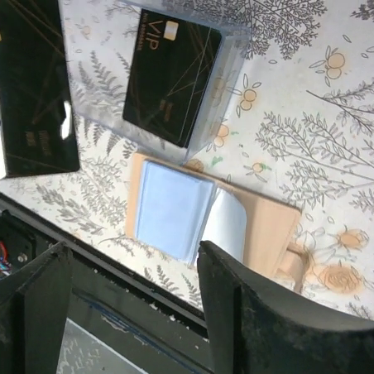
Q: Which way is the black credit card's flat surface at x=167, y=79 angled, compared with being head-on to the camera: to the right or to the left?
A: To the left
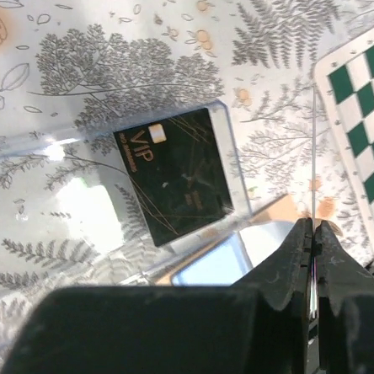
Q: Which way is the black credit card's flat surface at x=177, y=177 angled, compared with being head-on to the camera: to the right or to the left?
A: To the right
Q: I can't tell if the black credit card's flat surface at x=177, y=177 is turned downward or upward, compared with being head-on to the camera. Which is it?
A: Downward
